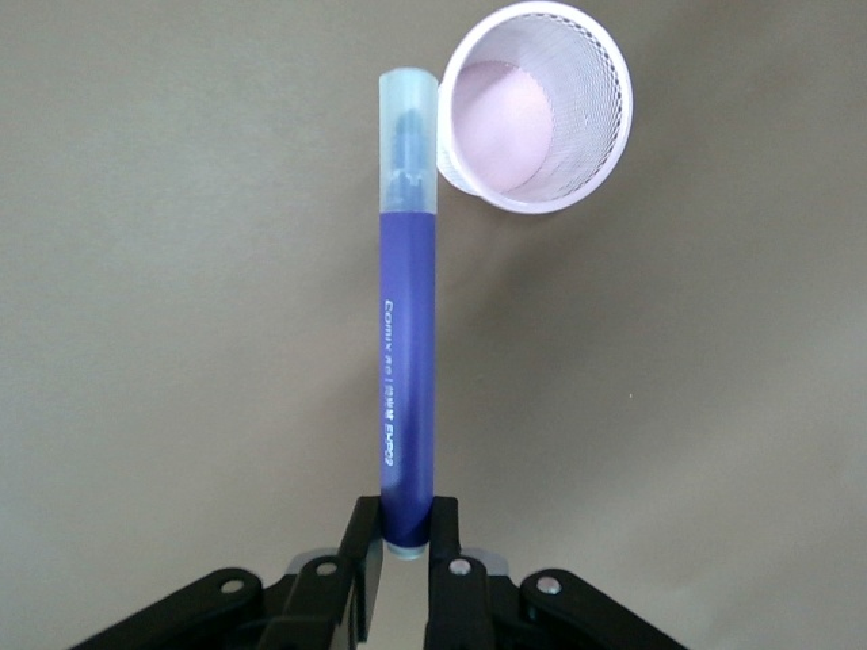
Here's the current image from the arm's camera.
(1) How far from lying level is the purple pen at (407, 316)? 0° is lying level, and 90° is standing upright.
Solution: 13 degrees.
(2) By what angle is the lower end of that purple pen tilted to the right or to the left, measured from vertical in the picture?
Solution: 1 degree right.
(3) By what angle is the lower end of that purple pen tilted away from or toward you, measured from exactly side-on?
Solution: 2 degrees away.
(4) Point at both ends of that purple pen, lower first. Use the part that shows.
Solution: (410, 558) and (405, 68)
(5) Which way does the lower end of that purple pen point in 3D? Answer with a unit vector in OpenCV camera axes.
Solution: (0.01, 1.00, 0.04)
